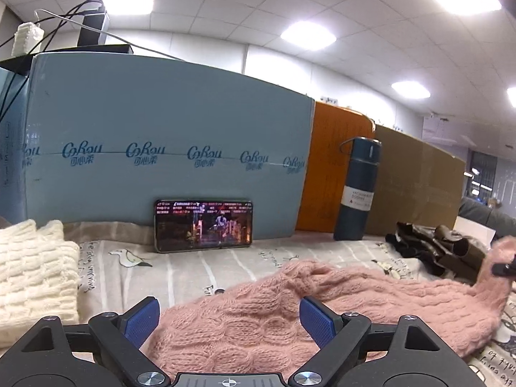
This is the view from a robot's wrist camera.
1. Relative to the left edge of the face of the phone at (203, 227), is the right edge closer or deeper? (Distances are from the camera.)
Deeper
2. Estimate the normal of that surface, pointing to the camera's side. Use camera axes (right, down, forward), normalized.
x=0.57, y=-0.08, z=-0.82
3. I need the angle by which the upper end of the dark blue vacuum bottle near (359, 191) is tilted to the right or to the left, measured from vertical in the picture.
To the right by 11 degrees
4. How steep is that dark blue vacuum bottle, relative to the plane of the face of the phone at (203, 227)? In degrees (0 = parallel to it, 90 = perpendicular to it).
17 degrees
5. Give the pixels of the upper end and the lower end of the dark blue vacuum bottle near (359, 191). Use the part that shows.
(368, 138) and (347, 243)
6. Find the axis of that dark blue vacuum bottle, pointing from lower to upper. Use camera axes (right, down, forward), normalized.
x=0.14, y=-0.98, z=-0.17
